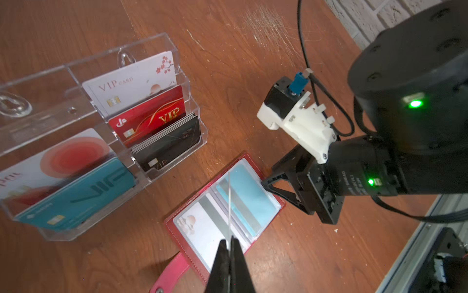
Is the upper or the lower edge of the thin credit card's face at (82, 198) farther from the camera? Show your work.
Normal (right, down, forward): (0.71, 0.57, -0.41)
Result: Lower
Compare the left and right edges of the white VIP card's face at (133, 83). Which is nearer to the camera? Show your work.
Normal (right, down, forward): (0.67, 0.64, -0.37)
Result: Left
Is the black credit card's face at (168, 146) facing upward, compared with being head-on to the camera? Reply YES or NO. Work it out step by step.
Normal (right, down, forward): (0.69, 0.55, -0.47)
Result: NO
